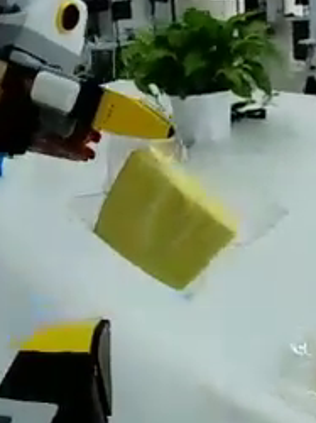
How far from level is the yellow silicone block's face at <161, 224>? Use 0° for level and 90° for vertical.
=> 74°
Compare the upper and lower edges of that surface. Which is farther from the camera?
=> lower
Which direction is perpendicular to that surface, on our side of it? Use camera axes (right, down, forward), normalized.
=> x=-0.31, y=0.28, z=-0.91
